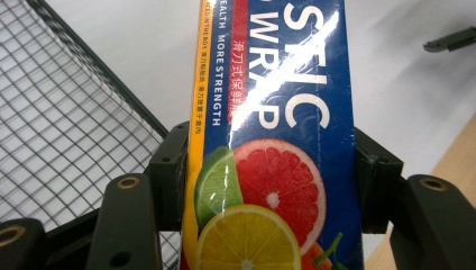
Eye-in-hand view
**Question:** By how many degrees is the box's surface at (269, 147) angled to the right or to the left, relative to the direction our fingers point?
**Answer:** To the right by 1 degree

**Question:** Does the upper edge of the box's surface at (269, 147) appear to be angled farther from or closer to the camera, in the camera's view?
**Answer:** Farther from the camera

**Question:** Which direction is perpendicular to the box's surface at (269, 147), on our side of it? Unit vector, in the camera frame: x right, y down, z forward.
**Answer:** x=0.02, y=-0.25, z=-0.97

